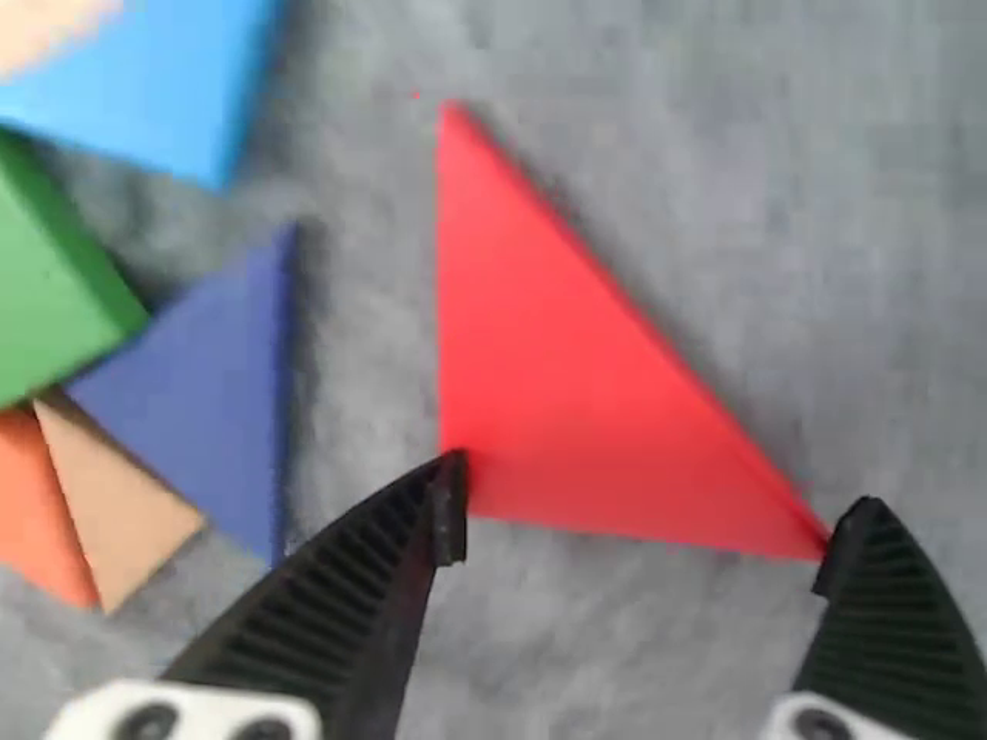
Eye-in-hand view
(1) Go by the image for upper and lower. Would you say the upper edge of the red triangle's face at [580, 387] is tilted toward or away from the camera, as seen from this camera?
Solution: toward the camera
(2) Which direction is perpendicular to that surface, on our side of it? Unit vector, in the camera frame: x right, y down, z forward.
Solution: x=-0.15, y=0.48, z=-0.87
